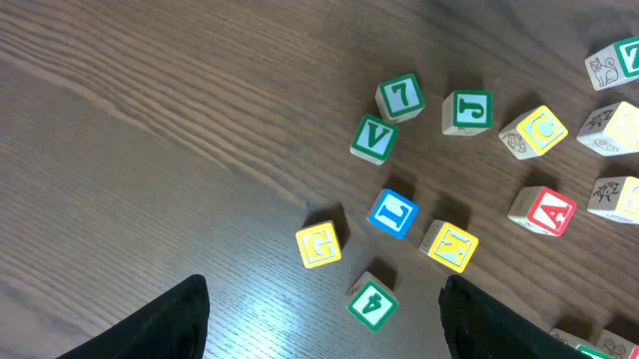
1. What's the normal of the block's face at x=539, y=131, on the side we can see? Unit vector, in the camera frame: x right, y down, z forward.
(-0.08, -0.07, -0.99)
